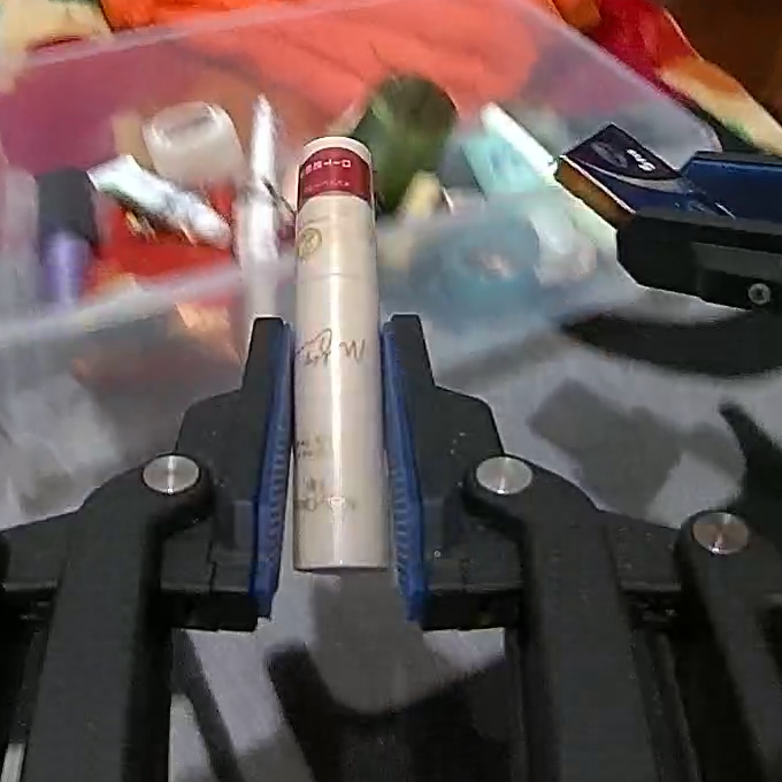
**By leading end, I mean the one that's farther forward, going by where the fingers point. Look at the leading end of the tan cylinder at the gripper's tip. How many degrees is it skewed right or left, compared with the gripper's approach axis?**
1 deg left

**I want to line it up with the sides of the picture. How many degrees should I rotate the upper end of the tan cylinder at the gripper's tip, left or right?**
Turn it 1 deg right

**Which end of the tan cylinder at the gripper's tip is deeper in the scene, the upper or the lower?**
The upper end

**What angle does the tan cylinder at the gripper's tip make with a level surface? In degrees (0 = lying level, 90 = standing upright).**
14 deg

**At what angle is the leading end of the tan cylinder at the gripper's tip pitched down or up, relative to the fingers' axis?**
36 deg up

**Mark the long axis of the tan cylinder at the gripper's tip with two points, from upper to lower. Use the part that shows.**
<335, 137> and <340, 569>

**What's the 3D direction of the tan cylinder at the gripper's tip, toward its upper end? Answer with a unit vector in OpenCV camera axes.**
x=-0.05, y=-0.94, z=0.34

